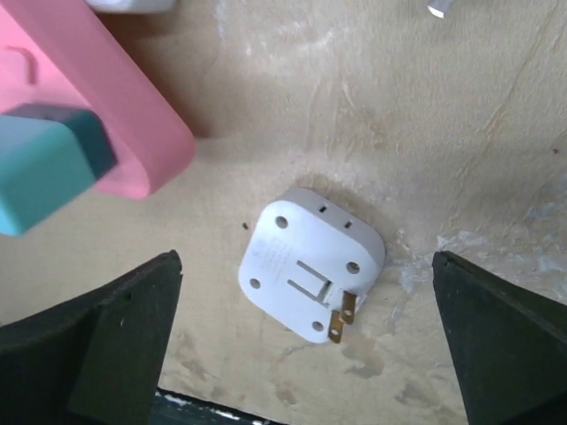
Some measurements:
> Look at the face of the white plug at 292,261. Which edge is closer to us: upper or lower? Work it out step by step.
Normal (right, down, forward): [-0.45, 0.37, -0.82]
Result: The upper edge.
